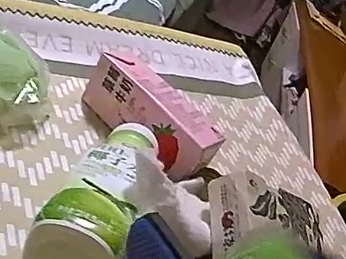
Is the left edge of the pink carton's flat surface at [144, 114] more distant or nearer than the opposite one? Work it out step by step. Normal (right, down, forward): [-0.54, 0.13, -0.83]
Result: More distant.
